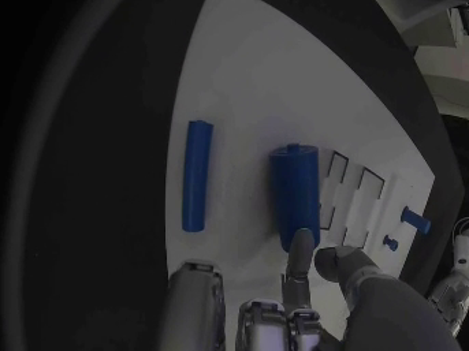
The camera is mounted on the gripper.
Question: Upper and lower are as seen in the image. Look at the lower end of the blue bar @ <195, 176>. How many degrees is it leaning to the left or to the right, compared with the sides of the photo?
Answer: 4 deg left

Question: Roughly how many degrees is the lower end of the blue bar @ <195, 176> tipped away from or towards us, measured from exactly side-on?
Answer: 7 deg away

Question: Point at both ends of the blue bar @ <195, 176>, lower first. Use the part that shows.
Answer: <193, 231> and <201, 120>

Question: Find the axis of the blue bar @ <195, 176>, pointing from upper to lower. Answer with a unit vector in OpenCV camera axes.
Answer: (-0.13, 0.99, 0.09)

